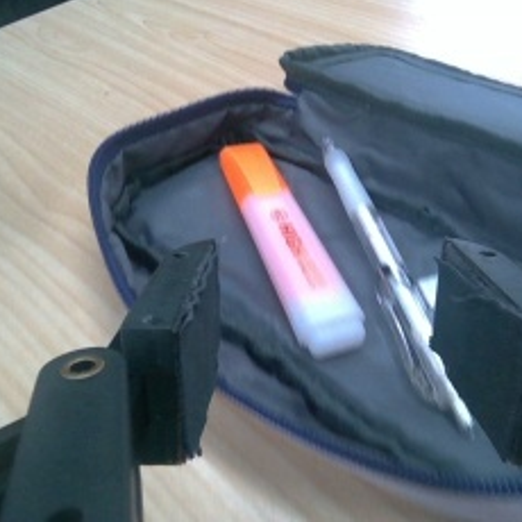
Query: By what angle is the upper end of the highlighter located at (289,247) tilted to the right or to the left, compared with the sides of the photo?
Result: 26 degrees left
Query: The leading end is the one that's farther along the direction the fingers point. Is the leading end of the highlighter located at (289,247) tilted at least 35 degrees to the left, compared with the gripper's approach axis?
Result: nope
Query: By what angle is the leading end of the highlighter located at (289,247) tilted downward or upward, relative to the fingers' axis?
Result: 28 degrees up
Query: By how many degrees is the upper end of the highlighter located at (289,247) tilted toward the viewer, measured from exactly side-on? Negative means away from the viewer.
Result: -44
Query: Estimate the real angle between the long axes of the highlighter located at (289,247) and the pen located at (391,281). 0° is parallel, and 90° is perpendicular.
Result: 10 degrees
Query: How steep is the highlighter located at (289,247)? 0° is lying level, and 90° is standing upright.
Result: 0 degrees
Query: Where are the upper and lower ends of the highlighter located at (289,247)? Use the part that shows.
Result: (237,141) and (342,353)
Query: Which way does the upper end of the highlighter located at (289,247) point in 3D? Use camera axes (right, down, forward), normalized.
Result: [-0.30, -0.70, 0.65]
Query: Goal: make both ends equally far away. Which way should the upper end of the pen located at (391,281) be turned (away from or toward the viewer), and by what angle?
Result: turn it 30 degrees toward the viewer
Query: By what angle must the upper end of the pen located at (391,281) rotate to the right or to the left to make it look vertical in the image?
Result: turn it 23 degrees right
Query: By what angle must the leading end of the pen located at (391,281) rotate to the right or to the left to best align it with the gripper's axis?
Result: turn it 17 degrees right
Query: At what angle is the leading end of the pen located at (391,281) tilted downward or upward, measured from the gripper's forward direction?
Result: 37 degrees up
